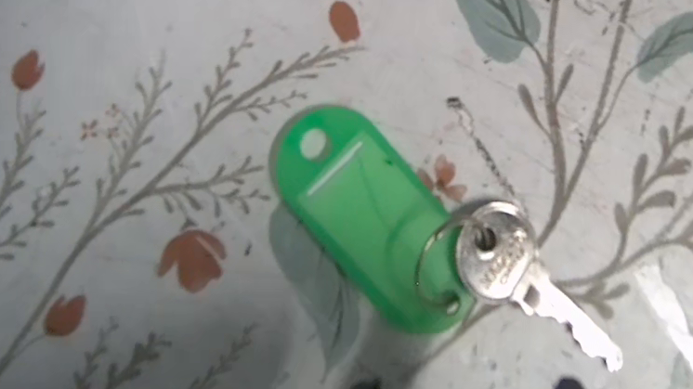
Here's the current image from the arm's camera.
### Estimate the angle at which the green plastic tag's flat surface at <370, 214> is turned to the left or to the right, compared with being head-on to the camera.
left by 1°

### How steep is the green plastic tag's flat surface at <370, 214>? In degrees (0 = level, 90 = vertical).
1°

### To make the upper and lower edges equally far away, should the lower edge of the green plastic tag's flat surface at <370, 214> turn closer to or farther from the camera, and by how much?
turn it closer to the camera by 4°

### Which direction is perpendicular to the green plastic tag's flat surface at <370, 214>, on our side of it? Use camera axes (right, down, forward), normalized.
x=-0.06, y=0.05, z=-1.00

